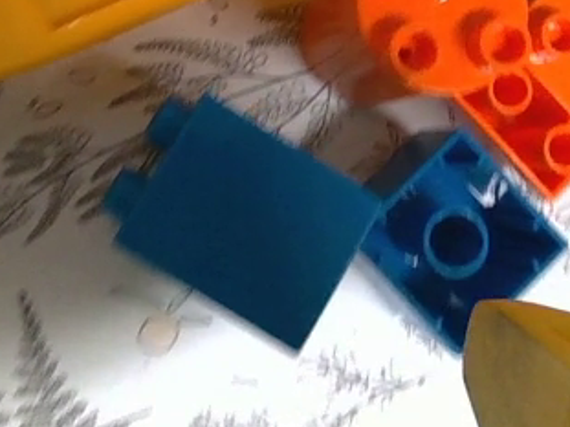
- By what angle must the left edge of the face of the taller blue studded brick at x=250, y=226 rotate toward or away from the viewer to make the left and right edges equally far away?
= turn it away from the viewer by 9 degrees
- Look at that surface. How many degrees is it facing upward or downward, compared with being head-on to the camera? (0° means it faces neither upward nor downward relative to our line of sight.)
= down by 7 degrees
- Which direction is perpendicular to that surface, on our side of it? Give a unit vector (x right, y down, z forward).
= x=0.21, y=0.10, z=-0.97
